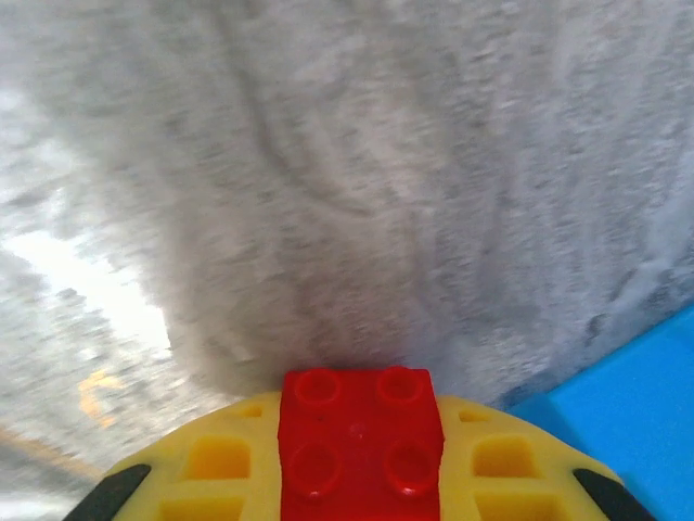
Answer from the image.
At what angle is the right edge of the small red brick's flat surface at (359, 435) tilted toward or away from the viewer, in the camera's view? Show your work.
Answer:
Normal (right, down, forward): x=-0.05, y=-0.82, z=-0.58
Result: 2° toward the viewer
